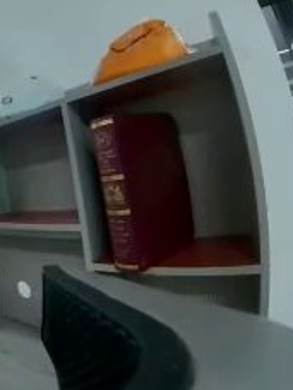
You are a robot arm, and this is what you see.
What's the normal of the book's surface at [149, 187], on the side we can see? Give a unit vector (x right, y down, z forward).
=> [0.77, -0.04, -0.63]
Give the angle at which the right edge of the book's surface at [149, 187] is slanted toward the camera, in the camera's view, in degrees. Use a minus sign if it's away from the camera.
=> -51
